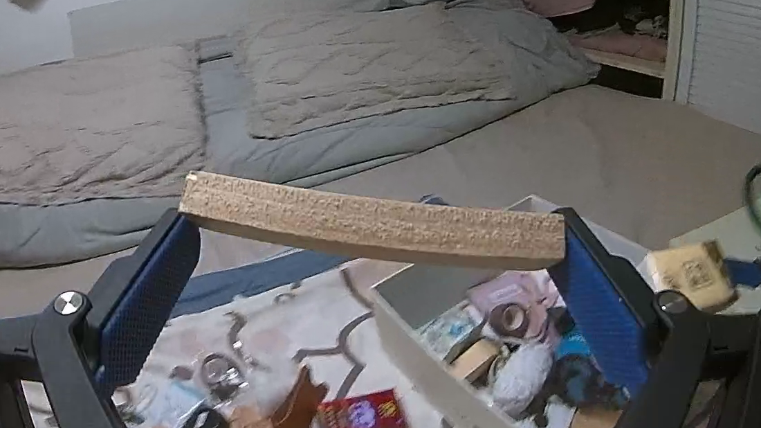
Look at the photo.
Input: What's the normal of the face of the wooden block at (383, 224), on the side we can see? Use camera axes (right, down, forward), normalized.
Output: [0.05, -0.27, -0.96]
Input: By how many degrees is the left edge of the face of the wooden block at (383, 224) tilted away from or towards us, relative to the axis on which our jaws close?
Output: 0°.
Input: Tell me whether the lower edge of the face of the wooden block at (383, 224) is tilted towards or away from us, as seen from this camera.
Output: Towards.
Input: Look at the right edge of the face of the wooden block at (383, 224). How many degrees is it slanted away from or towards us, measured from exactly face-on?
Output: 3° away.
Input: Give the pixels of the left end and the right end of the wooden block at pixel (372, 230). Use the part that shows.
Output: (181, 196) and (565, 244)
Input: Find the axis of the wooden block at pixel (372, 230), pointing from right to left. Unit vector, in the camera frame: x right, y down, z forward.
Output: [-0.99, -0.12, -0.01]
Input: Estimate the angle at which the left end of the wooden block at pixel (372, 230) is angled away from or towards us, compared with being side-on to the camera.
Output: 0°.
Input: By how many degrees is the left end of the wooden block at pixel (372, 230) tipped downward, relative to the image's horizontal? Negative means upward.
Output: -7
